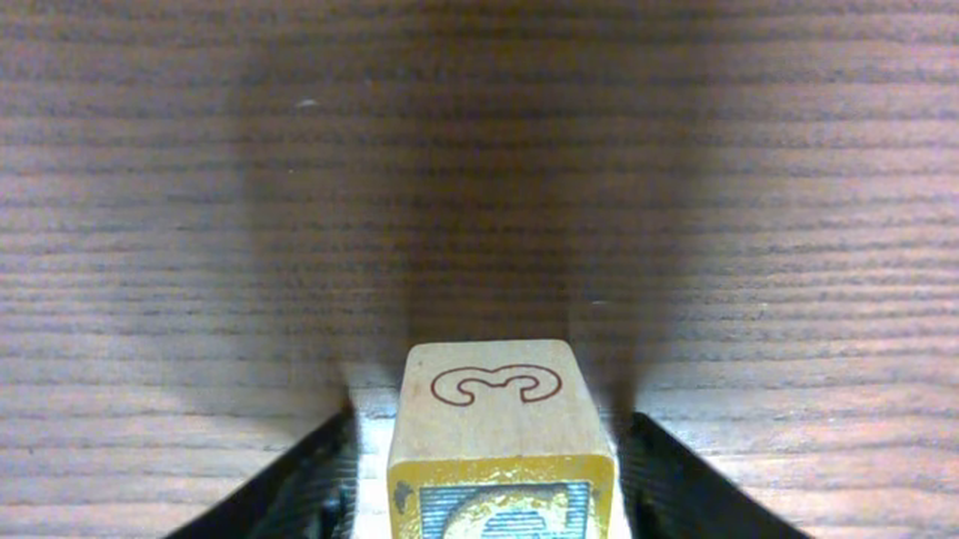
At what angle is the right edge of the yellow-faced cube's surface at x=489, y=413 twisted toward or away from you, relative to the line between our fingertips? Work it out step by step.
Normal (right, down, forward): [-0.02, -0.93, -0.38]
Line between the fingertips: [1.00, 0.01, -0.01]
Result: toward by 1°
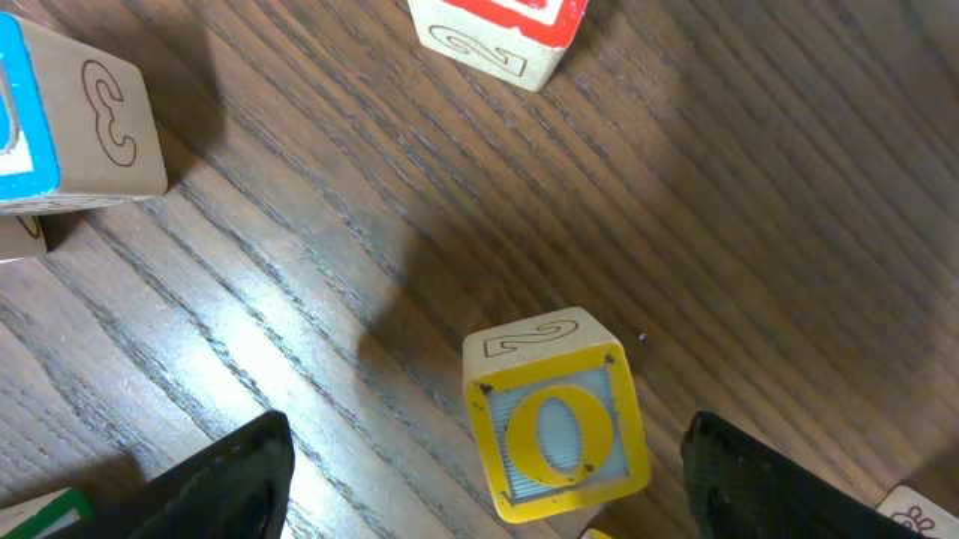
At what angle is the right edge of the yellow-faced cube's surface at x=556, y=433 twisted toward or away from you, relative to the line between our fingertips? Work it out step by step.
Normal (right, down, forward): [0.00, 0.11, -0.99]
Line between the fingertips: [1.00, 0.01, -0.01]
Result: 0°
